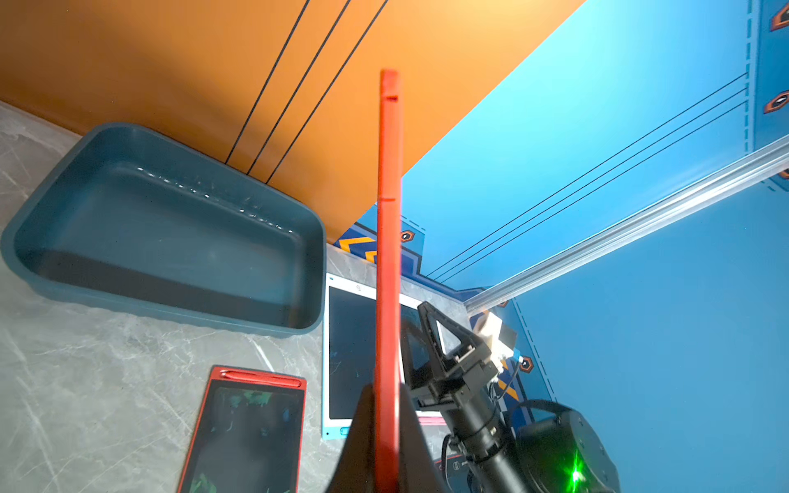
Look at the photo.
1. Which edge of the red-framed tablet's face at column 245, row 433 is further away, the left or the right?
the right edge
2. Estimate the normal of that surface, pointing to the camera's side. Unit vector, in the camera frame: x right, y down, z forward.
[0.69, -0.49, -0.53]
